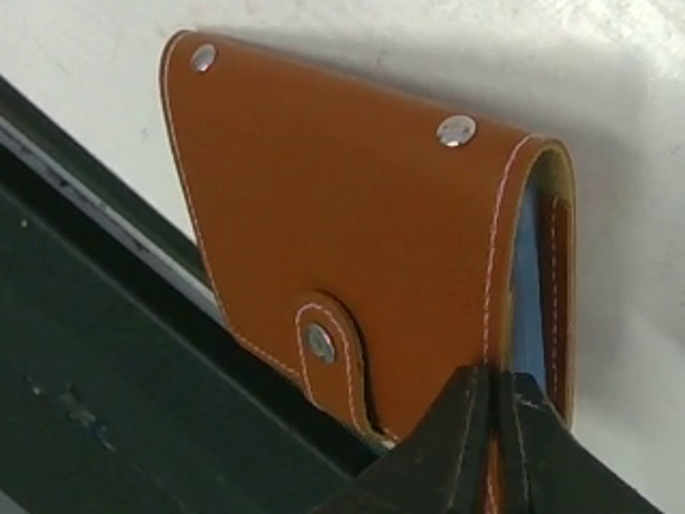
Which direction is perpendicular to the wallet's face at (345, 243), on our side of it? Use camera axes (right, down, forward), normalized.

x=-0.75, y=0.29, z=-0.60

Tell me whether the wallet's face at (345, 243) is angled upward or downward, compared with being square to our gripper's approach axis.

upward

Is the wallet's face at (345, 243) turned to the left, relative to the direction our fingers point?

yes

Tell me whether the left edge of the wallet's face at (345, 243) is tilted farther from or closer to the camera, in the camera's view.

farther from the camera

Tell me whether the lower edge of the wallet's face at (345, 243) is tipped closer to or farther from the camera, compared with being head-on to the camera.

farther from the camera

